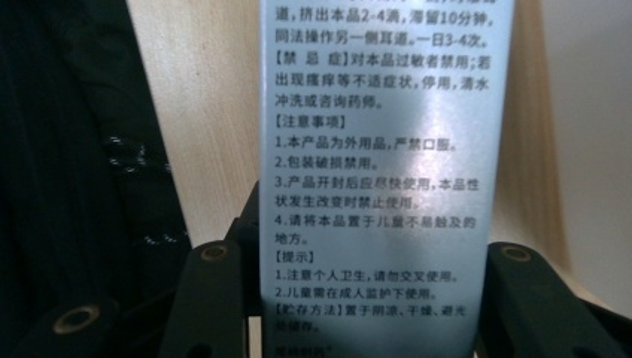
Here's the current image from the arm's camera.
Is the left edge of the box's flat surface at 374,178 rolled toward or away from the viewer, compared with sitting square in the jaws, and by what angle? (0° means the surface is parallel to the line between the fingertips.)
0 deg
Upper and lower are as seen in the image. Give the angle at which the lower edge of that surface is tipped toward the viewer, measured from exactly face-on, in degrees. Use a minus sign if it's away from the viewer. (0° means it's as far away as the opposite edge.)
-8
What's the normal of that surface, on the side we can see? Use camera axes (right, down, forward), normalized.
[0.00, 0.15, -0.99]
